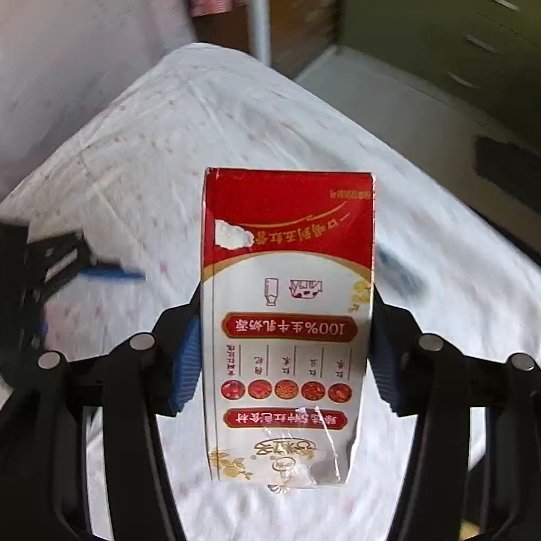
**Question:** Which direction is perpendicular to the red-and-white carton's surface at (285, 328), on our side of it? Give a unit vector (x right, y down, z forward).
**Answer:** [-0.04, 0.06, -1.00]

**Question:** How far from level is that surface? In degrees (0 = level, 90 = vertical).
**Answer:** 20 deg.

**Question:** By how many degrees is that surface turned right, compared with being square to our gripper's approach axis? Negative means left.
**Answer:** 0

